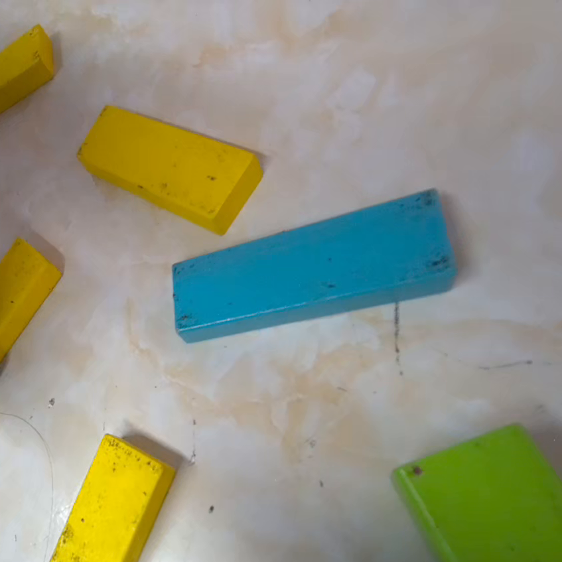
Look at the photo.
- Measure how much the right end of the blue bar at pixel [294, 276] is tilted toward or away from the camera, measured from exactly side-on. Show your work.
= Ends: right [452, 239]; left [171, 305]
Axis, left to right (right, down, forward): x=0.98, y=-0.19, z=-0.08
Result: Toward the camera by 3 deg.
